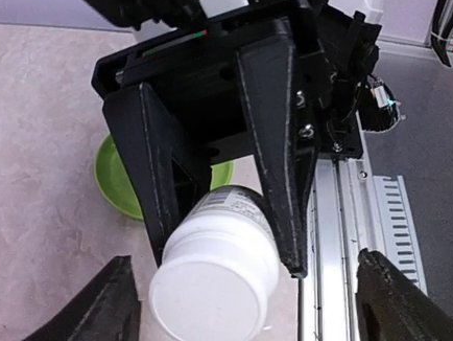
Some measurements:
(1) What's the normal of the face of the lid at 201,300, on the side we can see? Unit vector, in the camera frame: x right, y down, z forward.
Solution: x=-0.17, y=0.15, z=-0.97
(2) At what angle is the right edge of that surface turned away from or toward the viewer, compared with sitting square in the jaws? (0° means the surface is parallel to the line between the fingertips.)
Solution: 7° toward the viewer.
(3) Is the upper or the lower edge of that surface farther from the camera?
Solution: The lower edge.
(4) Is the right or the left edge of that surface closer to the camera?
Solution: The right edge.
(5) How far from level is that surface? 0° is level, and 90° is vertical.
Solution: 48°.
